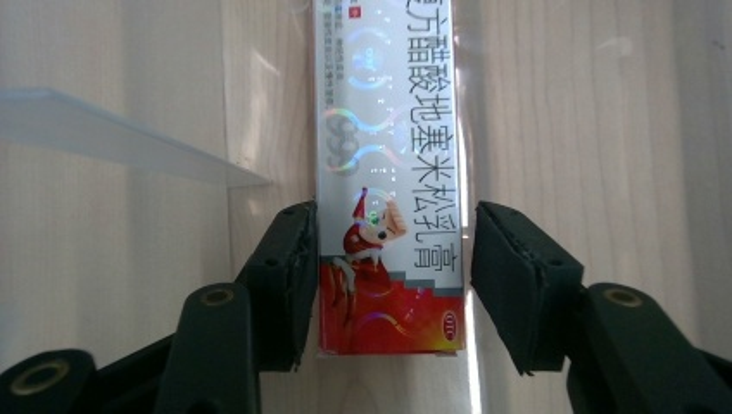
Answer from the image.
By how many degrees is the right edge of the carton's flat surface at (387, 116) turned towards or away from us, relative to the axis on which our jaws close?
4° towards.
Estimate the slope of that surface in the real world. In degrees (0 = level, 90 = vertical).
9°.
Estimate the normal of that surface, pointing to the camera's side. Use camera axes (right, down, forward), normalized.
[-0.07, 0.11, -0.99]
